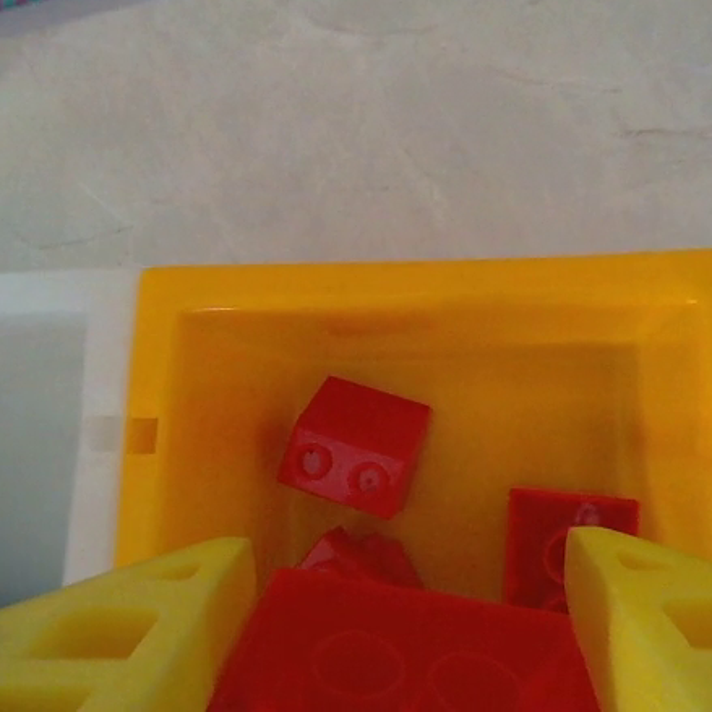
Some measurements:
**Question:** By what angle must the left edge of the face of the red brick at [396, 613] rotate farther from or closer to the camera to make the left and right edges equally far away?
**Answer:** Turn it farther from the camera by 2°

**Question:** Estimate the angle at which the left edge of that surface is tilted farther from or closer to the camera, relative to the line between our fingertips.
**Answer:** Closer by 3°

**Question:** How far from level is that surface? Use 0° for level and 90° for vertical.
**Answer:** 54°

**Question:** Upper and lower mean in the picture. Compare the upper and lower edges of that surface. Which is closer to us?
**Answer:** Lower

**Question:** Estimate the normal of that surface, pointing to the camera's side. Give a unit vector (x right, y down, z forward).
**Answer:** [0.00, -0.88, -0.48]

